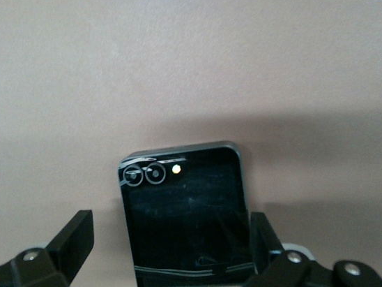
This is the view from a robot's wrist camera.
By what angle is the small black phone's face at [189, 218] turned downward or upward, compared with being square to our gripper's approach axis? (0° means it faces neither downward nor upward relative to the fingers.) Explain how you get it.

Normal (right, down, forward): x=-0.12, y=0.16, z=-0.98
Fingers: x=-0.01, y=-0.20, z=0.98
Result: 2 degrees up

